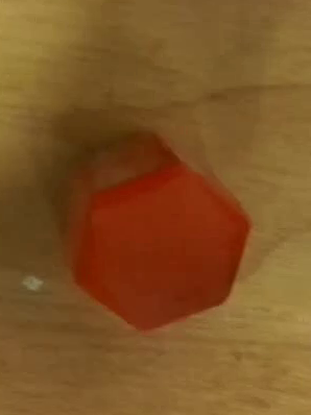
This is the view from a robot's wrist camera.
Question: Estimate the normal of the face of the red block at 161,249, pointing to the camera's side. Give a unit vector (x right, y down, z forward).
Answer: (0.21, 0.32, -0.92)

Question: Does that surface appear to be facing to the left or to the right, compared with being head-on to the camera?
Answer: right

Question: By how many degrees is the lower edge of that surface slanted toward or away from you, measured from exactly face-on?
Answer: away by 22°

